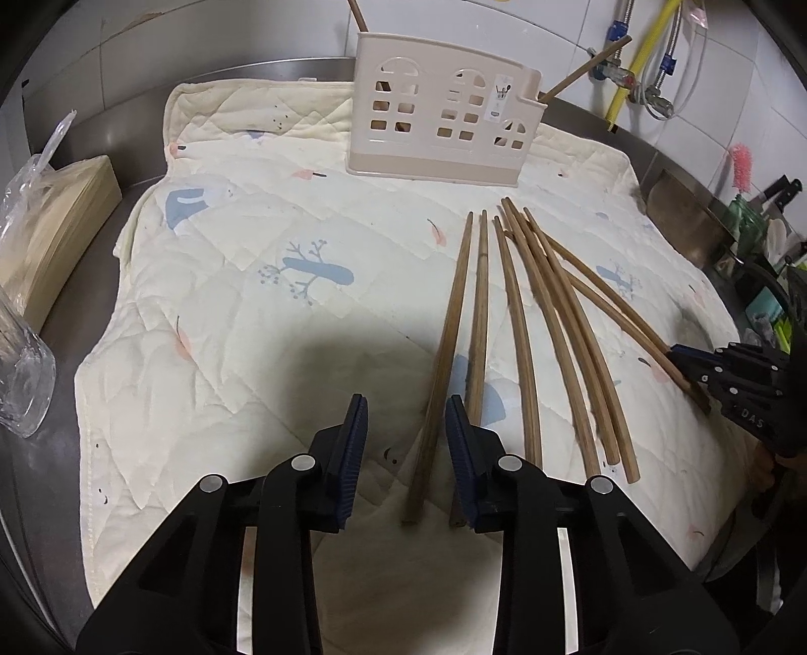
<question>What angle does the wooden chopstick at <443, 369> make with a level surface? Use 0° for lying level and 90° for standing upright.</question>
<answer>0°.</answer>
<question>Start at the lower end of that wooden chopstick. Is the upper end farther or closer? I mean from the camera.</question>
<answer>Farther.</answer>
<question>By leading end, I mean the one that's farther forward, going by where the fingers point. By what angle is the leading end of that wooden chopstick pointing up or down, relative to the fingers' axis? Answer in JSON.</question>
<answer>{"direction": "up", "degrees": 35}</answer>
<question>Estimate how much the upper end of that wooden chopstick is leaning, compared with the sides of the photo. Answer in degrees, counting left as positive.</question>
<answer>-11</answer>
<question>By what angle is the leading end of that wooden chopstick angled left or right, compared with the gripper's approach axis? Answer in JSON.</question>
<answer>{"direction": "right", "degrees": 16}</answer>
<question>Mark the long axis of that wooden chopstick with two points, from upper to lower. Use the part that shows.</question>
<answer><470, 211> and <409, 524></answer>
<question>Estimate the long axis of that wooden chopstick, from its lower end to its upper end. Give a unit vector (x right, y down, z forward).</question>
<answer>(0.23, -0.75, 0.62)</answer>
